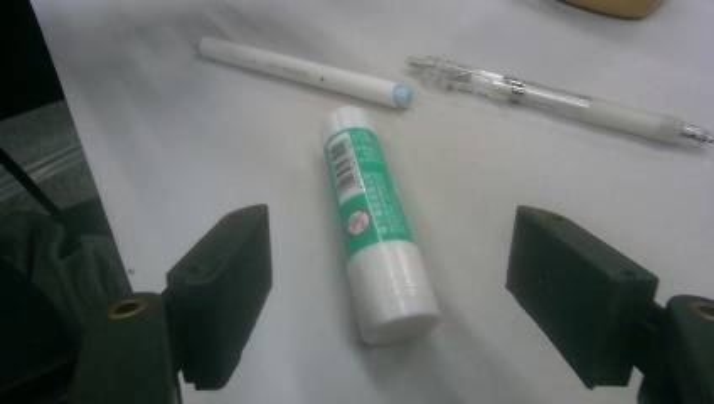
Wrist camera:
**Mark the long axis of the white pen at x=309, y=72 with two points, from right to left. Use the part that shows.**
x=410, y=98 and x=197, y=44

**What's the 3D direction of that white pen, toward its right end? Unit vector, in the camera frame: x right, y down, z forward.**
[0.89, 0.33, -0.32]

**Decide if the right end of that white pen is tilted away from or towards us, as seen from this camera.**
Towards us.

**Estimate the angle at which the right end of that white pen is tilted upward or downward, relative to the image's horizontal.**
Downward by 14 degrees.

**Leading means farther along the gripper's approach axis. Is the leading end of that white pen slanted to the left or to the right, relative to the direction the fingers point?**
To the left.

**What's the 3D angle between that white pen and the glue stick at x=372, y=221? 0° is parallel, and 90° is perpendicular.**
51 degrees.

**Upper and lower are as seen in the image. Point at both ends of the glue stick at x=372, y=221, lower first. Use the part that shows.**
x=405, y=339 and x=341, y=108

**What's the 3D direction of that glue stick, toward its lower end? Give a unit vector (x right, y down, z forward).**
[0.20, 0.78, -0.59]

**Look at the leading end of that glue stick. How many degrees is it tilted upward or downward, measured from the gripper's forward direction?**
Upward by 35 degrees.

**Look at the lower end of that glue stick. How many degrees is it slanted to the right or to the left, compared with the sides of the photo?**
To the right by 15 degrees.

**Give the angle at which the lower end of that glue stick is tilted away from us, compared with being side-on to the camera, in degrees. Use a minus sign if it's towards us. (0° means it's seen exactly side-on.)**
-36

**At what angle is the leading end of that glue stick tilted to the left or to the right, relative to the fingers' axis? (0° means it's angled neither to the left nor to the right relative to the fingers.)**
To the left by 14 degrees.

